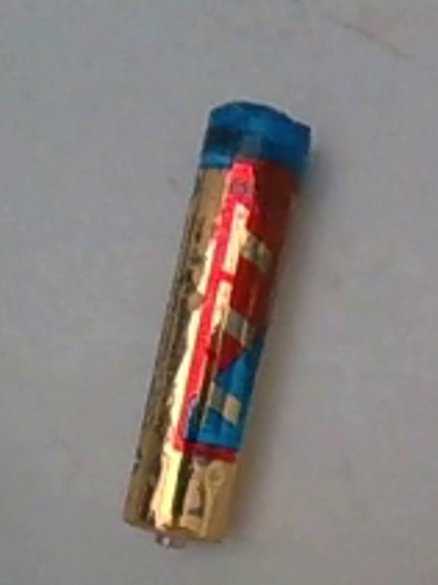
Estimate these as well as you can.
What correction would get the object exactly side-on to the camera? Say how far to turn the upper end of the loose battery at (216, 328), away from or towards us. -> Turn it towards us by 5°.
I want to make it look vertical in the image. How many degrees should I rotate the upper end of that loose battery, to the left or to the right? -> Turn it left by 11°.
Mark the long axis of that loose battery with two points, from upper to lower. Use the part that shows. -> (261, 104) and (173, 541)
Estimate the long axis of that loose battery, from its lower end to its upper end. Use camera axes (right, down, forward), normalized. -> (0.22, -0.97, 0.12)
